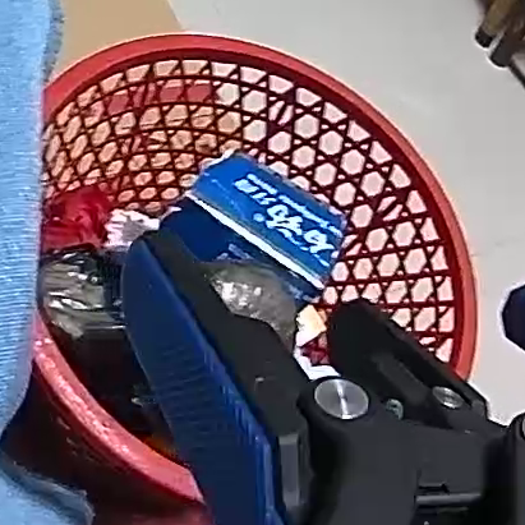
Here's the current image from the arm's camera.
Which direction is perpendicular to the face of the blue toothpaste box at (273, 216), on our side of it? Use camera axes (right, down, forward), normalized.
x=0.31, y=-0.60, z=-0.73
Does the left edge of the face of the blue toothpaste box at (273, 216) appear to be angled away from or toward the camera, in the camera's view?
Toward.
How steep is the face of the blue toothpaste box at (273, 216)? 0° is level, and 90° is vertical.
10°.
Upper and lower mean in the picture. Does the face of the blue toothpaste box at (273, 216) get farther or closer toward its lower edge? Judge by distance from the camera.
Closer.
